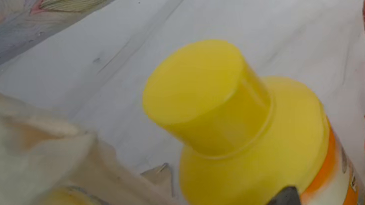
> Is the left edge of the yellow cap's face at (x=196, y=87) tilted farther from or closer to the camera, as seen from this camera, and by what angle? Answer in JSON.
{"direction": "farther", "degrees": 27}
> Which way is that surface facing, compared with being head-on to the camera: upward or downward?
Up.
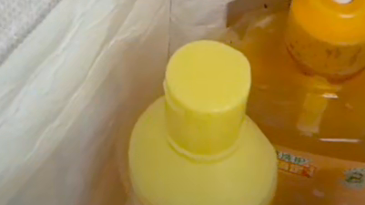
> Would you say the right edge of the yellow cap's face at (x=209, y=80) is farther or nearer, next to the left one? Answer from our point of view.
Farther.
